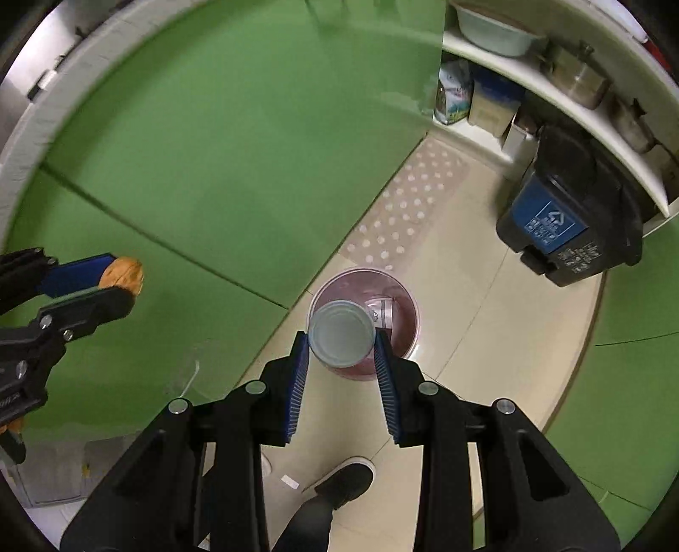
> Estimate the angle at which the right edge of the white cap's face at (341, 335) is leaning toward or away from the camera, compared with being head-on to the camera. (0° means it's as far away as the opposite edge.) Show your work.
Normal (right, down, forward): (-0.18, -0.29, -0.94)
Result: Toward by 10°
